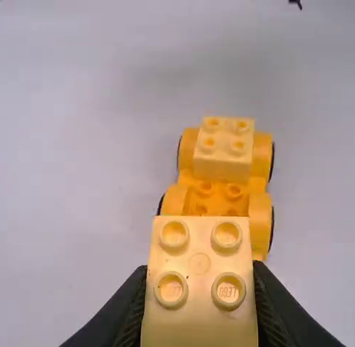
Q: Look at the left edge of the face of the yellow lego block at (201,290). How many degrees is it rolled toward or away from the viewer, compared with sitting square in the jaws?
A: Away by 1 degree.
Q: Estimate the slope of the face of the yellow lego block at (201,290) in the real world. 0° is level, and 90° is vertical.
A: 9 degrees.
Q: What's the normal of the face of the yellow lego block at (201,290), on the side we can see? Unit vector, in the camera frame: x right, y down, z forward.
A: (-0.09, -0.50, -0.86)
